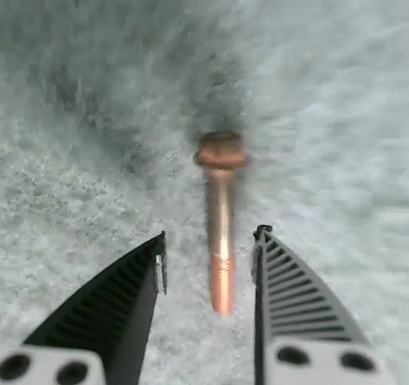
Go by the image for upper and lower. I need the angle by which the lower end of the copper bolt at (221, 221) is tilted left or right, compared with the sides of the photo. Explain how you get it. Ends: lower (222, 315); upper (221, 132)
Result: 0 deg
